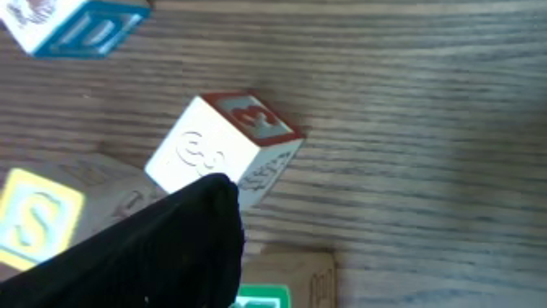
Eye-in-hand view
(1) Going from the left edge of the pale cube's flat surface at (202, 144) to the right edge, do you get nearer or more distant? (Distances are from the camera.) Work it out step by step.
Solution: Normal (right, down, forward): x=-0.51, y=0.12, z=-0.85
Result: nearer
